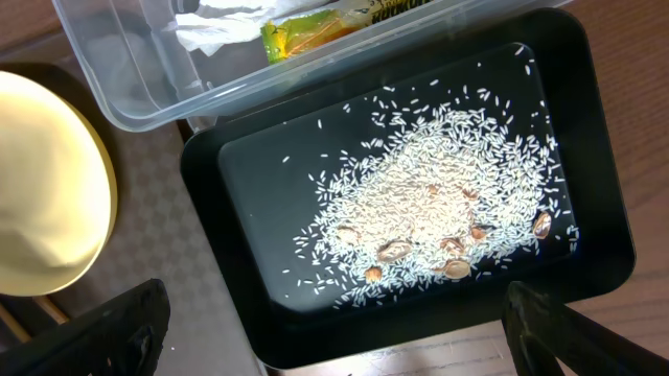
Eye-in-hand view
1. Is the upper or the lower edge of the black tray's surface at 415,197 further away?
lower
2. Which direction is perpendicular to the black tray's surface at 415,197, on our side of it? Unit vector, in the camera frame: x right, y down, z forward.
x=-0.09, y=0.17, z=-0.98
